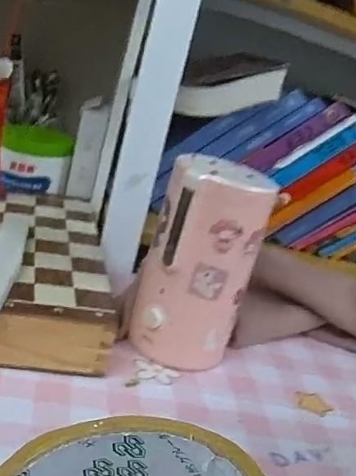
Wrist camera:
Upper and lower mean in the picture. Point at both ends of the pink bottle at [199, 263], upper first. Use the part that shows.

[231, 161] and [166, 366]

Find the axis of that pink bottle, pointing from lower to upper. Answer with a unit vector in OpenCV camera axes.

[0.27, -0.91, -0.32]

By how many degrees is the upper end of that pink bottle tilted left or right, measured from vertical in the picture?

right by 18°

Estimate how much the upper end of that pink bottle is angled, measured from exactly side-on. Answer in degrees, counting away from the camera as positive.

-21

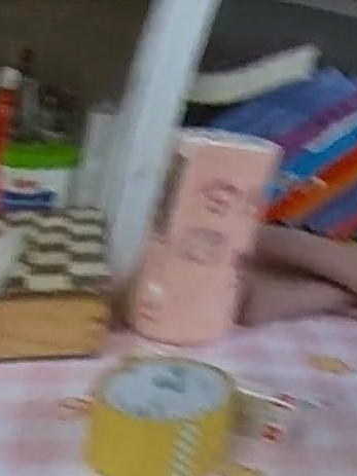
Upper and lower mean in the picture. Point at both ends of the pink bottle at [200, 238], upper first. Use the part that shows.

[230, 133] and [177, 345]

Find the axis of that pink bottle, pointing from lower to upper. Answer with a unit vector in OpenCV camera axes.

[0.16, -0.95, -0.25]

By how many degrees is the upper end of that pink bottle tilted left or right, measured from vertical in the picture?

right by 14°

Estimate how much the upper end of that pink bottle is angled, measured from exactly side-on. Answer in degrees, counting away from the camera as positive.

-15

